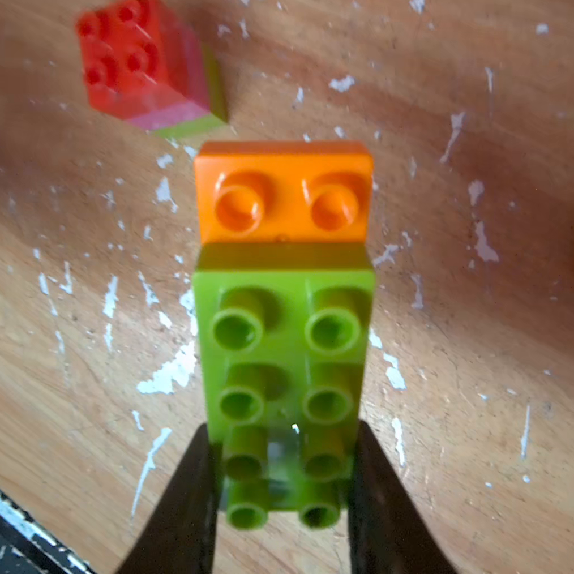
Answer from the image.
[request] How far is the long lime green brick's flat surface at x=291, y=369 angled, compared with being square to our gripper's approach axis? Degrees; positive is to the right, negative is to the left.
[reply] 1
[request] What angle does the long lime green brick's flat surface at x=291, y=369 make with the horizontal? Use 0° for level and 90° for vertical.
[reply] 25 degrees
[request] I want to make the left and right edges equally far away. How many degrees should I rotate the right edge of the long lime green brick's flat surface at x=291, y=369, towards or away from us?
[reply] Turn it 1 degree towards us
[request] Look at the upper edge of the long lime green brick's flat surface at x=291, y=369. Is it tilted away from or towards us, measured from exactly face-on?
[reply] Towards
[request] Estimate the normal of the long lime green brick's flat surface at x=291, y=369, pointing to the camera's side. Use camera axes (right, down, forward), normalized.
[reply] x=0.01, y=0.50, z=-0.86
